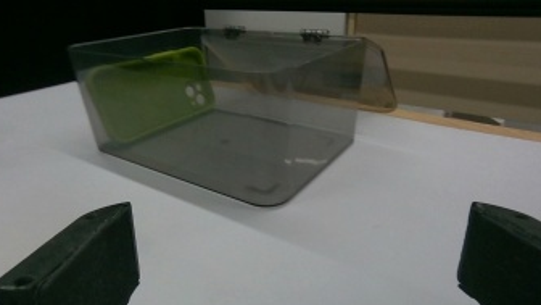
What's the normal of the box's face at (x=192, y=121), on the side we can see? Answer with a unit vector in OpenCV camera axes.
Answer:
[-0.53, 0.37, -0.77]
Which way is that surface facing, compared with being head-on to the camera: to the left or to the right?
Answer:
left
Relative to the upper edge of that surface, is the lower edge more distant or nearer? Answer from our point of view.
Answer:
more distant
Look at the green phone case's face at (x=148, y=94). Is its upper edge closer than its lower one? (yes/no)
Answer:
yes
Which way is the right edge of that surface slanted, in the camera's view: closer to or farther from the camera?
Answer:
closer
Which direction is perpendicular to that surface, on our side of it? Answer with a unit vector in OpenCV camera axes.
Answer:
[-0.54, 0.38, -0.75]
